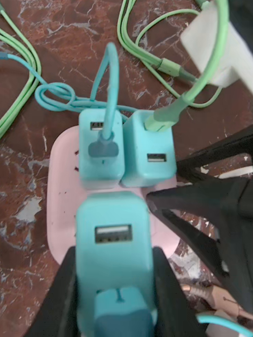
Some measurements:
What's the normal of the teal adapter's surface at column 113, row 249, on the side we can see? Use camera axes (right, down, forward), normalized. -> [0.07, -0.06, -1.00]
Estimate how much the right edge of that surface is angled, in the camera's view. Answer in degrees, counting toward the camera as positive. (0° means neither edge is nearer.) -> -1
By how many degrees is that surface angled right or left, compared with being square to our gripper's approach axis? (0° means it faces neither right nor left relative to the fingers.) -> right by 2 degrees
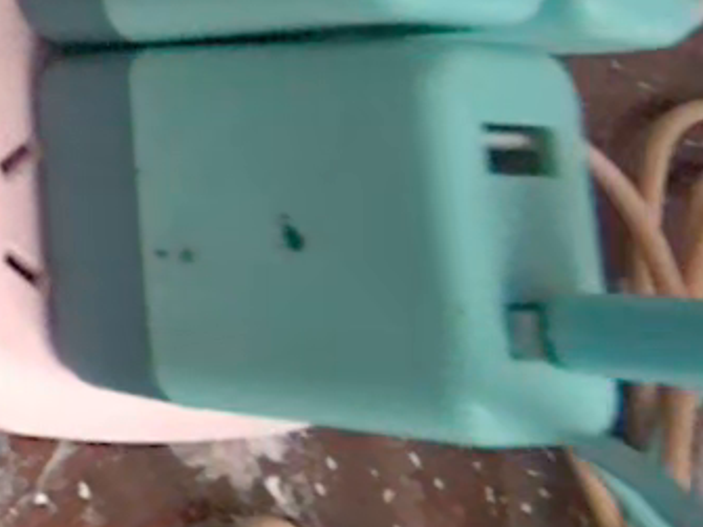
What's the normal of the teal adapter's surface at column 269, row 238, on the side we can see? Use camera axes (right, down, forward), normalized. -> [-0.49, 0.02, -0.87]
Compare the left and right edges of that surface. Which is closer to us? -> the right edge
